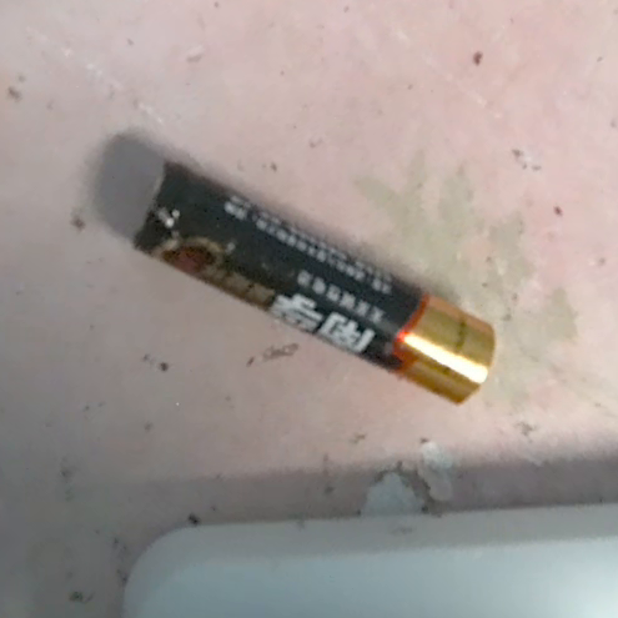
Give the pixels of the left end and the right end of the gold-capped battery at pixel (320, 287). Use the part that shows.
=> (148, 201) and (489, 372)
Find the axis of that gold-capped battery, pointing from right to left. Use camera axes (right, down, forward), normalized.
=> (-0.88, -0.41, -0.23)
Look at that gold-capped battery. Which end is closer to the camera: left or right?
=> Left.
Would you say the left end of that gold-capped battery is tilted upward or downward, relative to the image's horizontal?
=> Up.
